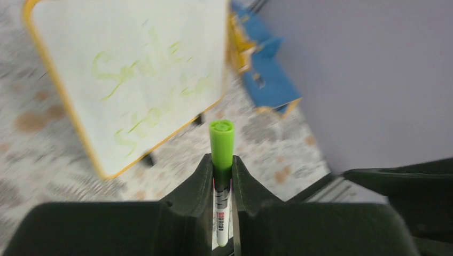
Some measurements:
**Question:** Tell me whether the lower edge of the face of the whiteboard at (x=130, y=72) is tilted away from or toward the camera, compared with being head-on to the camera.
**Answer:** Away.

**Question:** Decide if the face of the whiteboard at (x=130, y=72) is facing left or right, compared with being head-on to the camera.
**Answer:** Right.

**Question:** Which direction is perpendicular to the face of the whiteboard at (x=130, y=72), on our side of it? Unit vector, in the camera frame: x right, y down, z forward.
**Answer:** (0.82, 0.39, -0.42)

